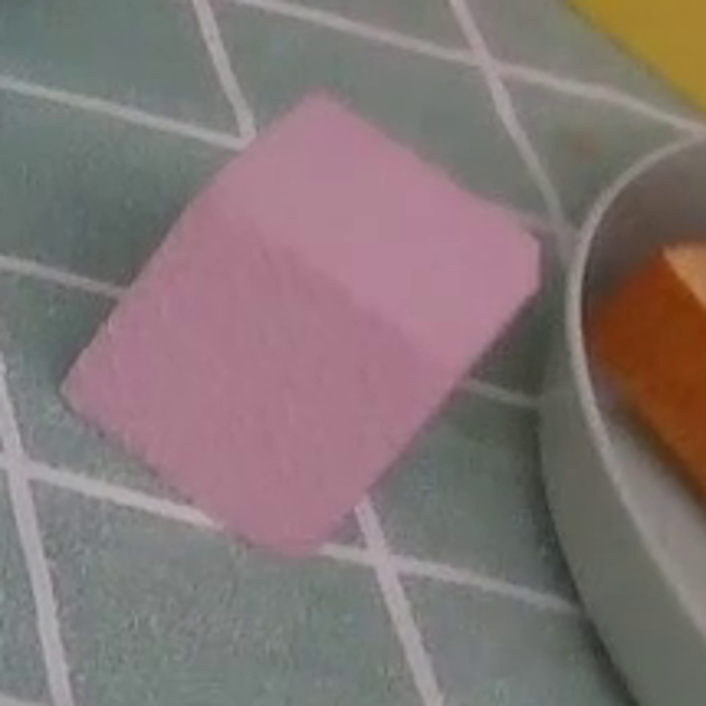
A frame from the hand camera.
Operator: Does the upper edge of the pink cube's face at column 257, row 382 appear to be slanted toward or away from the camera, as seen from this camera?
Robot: toward the camera
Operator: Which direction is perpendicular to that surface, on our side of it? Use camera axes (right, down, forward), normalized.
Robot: [-0.32, 0.36, -0.88]
